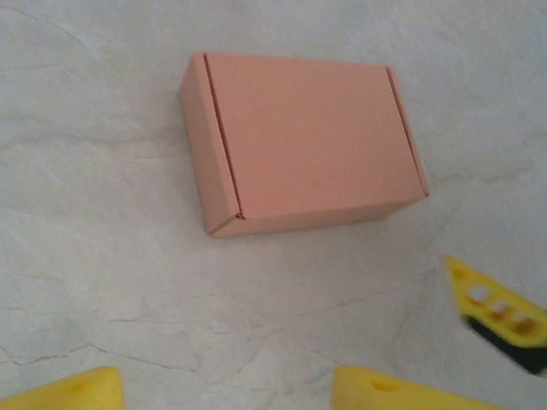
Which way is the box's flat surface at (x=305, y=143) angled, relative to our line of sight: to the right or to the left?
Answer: Right.
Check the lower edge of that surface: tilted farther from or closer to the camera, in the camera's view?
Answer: Closer.
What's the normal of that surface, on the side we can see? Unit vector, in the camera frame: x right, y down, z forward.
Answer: (0.47, -0.30, -0.83)
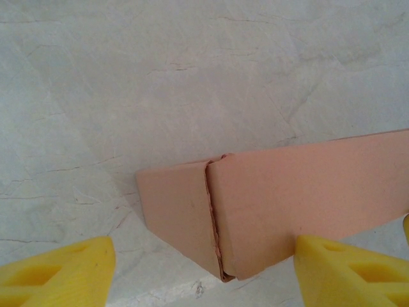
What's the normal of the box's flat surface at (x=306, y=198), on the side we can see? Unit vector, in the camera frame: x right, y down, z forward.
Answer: (0.44, -0.07, -0.89)
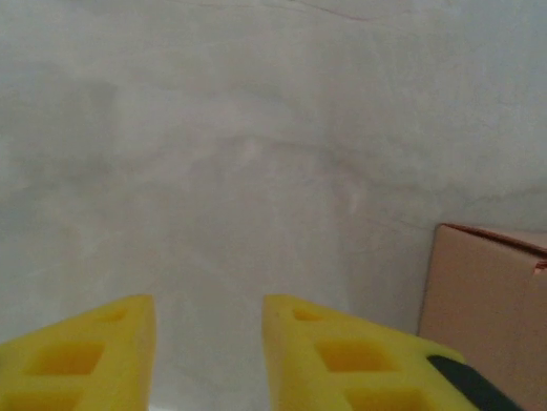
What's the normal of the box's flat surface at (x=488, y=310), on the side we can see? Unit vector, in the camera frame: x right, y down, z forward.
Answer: (-0.93, -0.08, -0.36)
